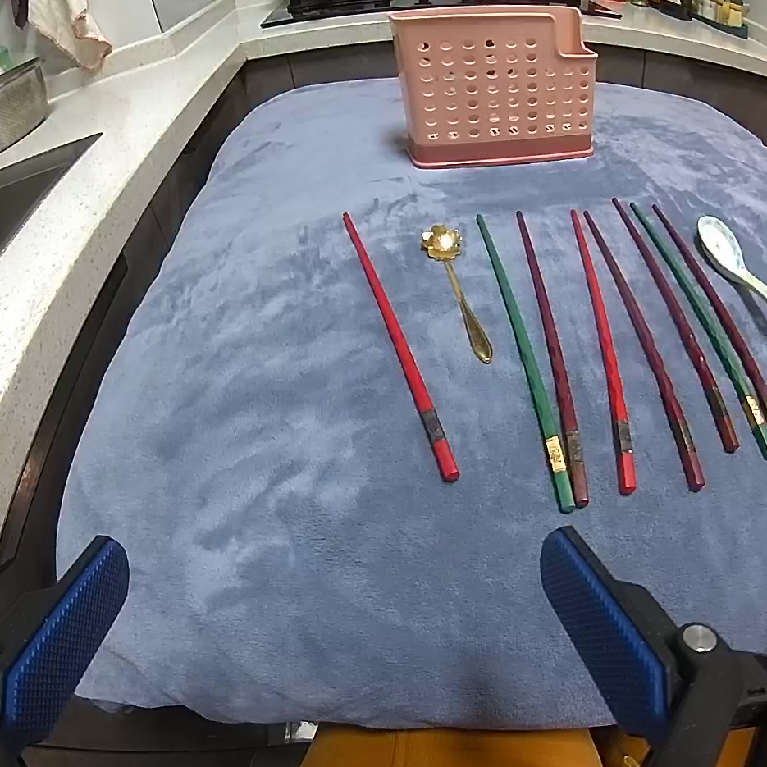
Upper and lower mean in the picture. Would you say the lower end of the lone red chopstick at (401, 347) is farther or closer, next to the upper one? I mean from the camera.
Closer.
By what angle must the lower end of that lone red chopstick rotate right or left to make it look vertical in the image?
Turn it left by 22 degrees.
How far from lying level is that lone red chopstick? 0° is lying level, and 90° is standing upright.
1 degree.
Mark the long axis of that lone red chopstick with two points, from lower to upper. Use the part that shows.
(453, 482) and (344, 213)
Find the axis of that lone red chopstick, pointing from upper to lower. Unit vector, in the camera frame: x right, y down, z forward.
[0.26, 0.75, -0.61]
